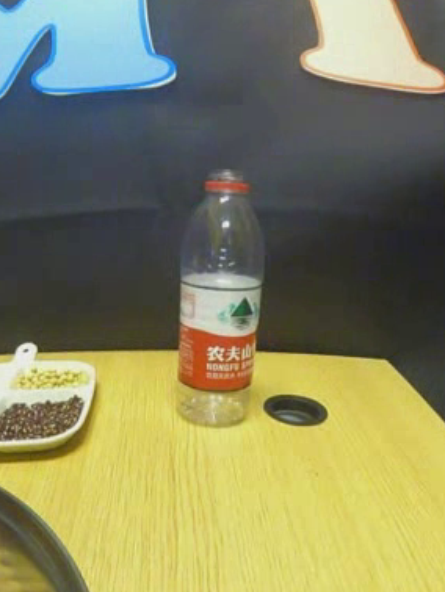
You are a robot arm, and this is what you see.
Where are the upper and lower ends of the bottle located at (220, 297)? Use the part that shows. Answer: (224, 170) and (212, 425)
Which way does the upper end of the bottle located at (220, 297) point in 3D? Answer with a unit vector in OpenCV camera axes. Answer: x=0.06, y=-1.00, z=-0.07
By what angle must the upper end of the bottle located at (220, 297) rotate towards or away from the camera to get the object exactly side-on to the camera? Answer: Turn it 5° away from the camera
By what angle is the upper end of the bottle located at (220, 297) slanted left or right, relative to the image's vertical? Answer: 3° right
